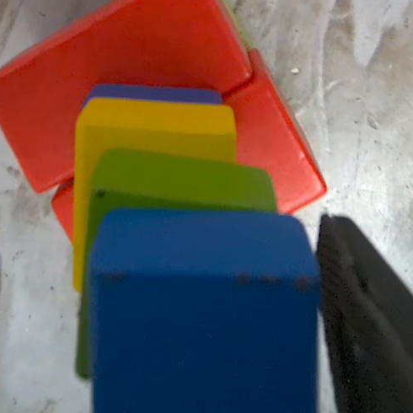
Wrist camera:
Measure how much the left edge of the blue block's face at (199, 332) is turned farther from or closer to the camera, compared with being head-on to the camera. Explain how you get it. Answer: Normal (right, down, forward): x=-0.01, y=0.39, z=-0.92
Result: 1 degree farther.
